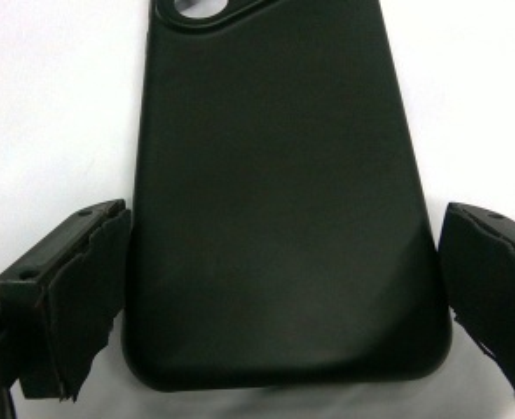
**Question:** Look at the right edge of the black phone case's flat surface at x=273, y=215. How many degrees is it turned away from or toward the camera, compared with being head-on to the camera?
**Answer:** Away by 2 degrees.

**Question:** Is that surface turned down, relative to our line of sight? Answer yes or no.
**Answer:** No.

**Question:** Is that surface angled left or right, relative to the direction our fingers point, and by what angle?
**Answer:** Left by 2 degrees.

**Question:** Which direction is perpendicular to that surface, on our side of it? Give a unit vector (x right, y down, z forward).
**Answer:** x=0.00, y=-0.34, z=-0.94

